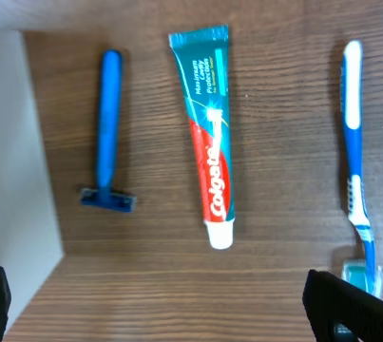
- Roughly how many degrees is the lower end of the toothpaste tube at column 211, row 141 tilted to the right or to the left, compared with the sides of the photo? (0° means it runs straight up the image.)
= Right by 6°
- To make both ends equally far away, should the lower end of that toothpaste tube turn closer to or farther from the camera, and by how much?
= Turn it closer to the camera by 12°
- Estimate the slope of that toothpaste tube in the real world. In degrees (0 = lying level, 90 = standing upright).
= 5°
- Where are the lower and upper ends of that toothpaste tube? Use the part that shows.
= column 222, row 248 and column 199, row 29
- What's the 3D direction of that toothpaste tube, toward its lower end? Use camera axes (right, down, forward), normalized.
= x=0.12, y=0.95, z=0.28
